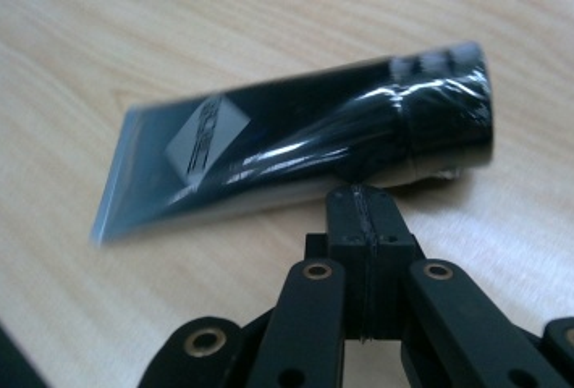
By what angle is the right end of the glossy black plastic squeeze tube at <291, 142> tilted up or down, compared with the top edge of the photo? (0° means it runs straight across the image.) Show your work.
Ends: right <491, 104>; left <75, 184>
Result: Up by 11 degrees
